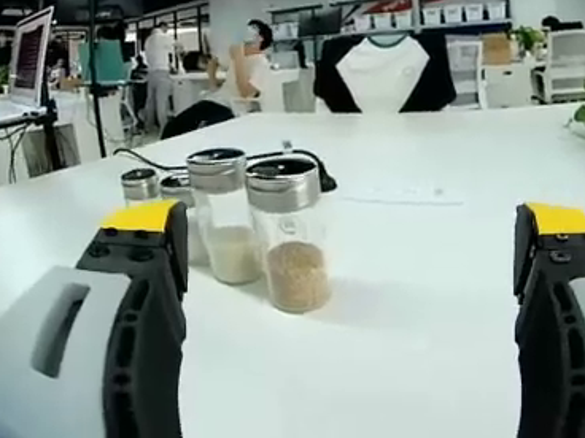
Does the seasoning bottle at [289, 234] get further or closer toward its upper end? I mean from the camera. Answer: Closer.
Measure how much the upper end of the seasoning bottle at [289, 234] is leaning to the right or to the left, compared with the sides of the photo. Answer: To the left by 10°.
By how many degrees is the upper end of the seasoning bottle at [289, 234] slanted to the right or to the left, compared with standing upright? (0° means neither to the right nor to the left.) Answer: To the left by 1°.
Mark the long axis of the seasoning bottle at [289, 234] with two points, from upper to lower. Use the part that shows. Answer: [276, 155] and [305, 312]
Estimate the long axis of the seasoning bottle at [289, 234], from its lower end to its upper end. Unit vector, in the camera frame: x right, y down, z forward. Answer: [-0.13, -0.88, -0.46]
